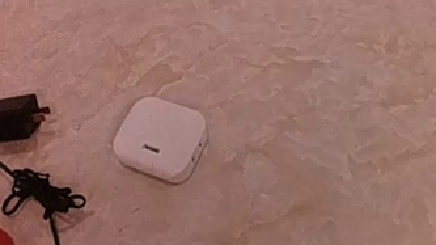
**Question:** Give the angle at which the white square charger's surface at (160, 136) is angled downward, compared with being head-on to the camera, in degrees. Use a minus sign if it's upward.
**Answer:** -30

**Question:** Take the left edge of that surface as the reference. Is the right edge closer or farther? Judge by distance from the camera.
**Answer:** closer

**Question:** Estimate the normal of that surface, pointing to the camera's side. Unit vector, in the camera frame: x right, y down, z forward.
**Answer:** (-0.11, -0.51, -0.85)

